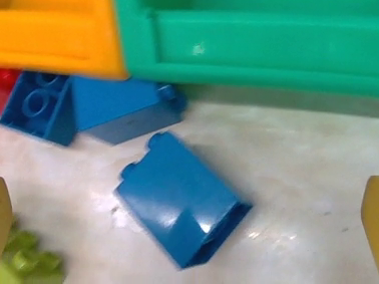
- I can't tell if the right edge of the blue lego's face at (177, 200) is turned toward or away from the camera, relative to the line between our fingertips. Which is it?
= Toward
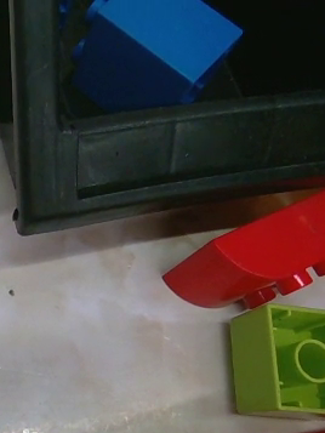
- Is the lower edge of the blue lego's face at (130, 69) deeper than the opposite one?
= Yes
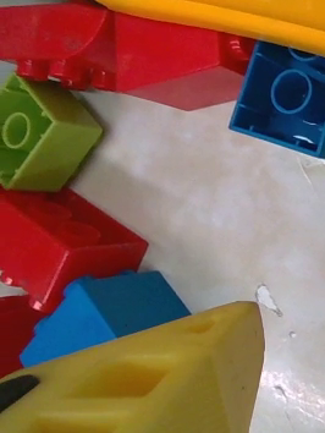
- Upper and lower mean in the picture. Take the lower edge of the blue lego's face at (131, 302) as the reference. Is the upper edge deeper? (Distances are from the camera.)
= Yes
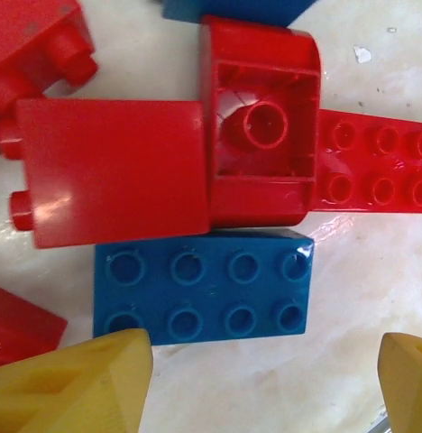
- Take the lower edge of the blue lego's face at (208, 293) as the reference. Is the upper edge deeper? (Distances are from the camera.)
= No
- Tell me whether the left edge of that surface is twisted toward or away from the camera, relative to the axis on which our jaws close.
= Toward
